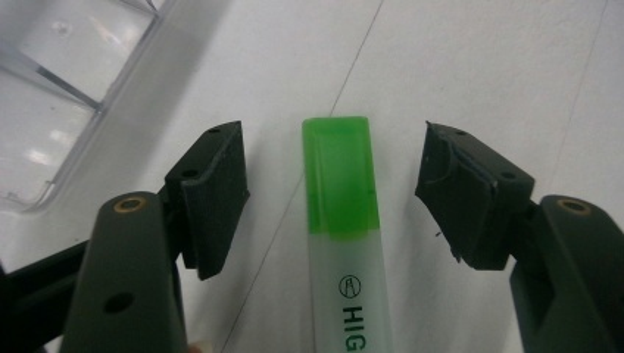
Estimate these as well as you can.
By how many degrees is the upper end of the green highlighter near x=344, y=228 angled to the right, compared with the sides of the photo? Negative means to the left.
-4
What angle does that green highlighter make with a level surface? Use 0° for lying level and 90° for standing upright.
1 degree
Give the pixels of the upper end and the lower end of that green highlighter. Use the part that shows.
x=336, y=116 and x=353, y=352
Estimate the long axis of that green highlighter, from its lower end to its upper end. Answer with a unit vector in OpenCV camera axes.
[-0.06, -0.99, 0.14]
